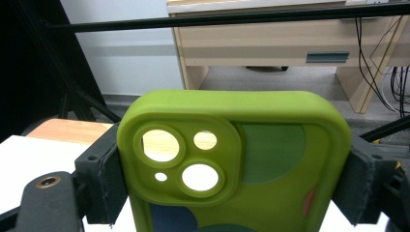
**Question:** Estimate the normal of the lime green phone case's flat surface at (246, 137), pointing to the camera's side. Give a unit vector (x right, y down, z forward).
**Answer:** (-0.04, 0.39, -0.92)

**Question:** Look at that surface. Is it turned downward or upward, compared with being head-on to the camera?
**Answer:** downward

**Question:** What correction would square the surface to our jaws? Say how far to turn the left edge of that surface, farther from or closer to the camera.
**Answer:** turn it closer to the camera by 3°

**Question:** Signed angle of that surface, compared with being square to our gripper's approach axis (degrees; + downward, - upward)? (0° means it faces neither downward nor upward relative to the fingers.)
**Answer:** 6

